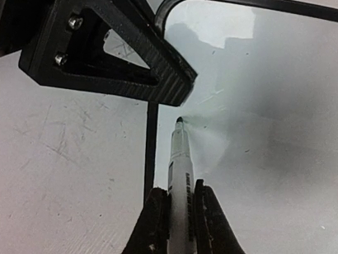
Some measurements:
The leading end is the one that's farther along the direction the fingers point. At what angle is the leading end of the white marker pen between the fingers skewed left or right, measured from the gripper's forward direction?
0 degrees.
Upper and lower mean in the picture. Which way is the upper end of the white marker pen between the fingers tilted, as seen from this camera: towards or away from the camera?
Away.
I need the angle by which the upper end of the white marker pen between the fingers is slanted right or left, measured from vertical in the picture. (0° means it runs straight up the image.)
Left by 1 degree.
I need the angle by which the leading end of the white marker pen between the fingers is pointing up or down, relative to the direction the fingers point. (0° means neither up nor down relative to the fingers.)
Down by 15 degrees.
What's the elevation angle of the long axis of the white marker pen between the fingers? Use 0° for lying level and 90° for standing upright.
40 degrees.
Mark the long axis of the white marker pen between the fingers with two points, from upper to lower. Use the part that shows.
column 180, row 118 and column 183, row 253
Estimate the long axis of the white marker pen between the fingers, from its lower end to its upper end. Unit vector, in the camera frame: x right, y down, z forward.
x=0.03, y=-0.44, z=0.90
